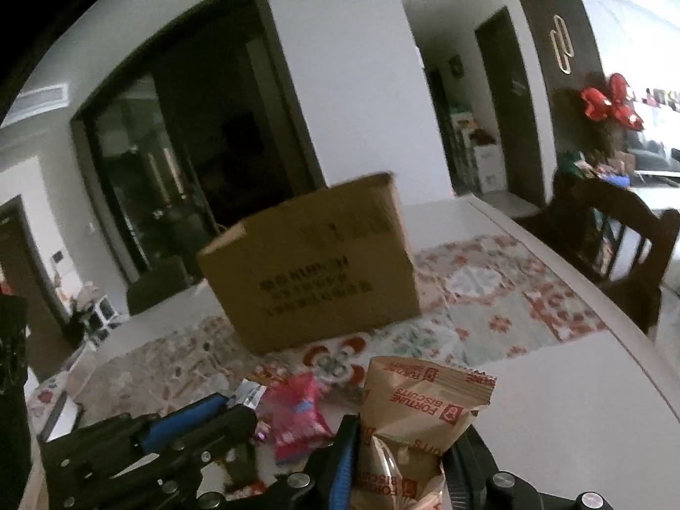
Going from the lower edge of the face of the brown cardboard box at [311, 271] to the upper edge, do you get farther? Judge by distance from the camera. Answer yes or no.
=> no
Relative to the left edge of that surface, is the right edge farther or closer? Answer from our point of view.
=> closer
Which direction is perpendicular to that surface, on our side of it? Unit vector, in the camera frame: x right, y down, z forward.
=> [-0.12, 0.40, -0.91]
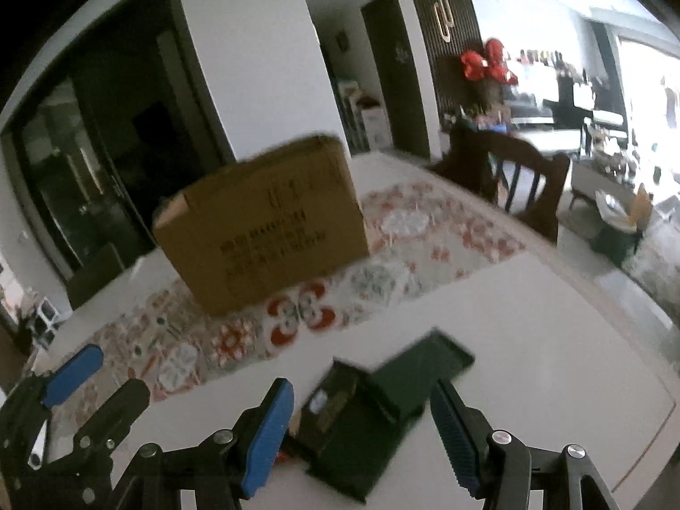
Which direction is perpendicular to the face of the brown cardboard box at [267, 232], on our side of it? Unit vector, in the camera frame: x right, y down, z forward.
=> [0.23, 0.51, -0.83]
